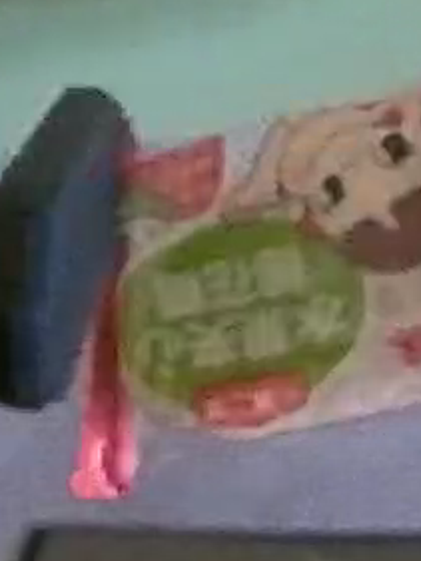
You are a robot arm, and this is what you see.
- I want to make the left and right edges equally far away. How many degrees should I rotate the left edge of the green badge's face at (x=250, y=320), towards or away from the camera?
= turn it 6° towards the camera
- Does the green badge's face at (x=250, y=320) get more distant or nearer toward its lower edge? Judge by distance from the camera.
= nearer
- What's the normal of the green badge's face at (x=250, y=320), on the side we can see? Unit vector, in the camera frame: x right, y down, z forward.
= x=-0.13, y=-0.17, z=-0.98
